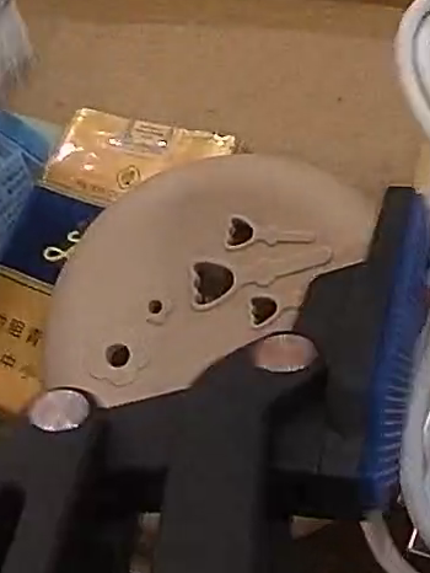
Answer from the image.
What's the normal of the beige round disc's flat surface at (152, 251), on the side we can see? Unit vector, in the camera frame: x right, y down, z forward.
(-0.35, -0.38, -0.85)
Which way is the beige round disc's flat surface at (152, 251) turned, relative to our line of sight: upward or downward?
up
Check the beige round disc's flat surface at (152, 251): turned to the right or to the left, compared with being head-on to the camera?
left
